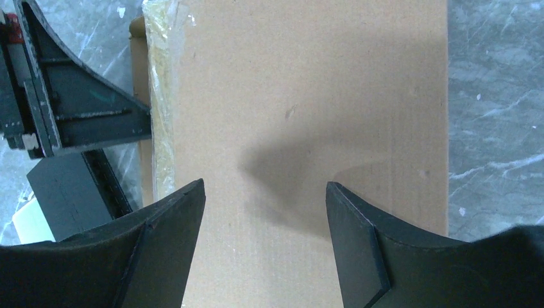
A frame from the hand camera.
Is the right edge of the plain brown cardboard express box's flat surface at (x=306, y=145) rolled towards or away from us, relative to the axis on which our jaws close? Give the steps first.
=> Normal (right, down, forward): (-0.31, 0.06, -0.95)
Line between the fingertips: (1.00, 0.00, -0.02)
Result: Towards
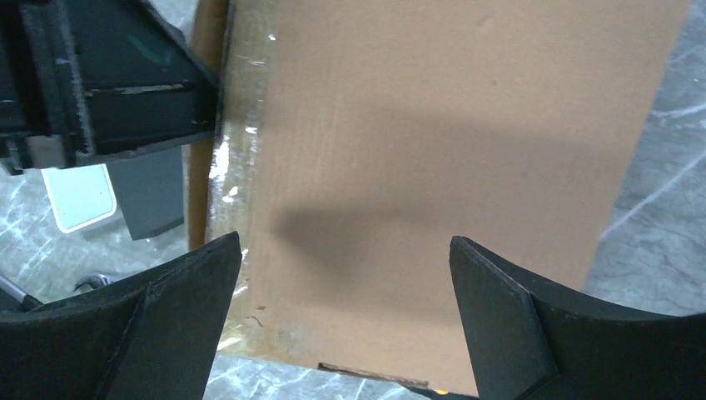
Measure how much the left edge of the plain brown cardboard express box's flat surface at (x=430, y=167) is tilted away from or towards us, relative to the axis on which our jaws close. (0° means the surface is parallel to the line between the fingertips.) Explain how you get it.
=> Normal (right, down, forward): (0.02, 0.20, -0.98)
Line between the fingertips: (1.00, 0.00, -0.02)
Result: Towards by 3°
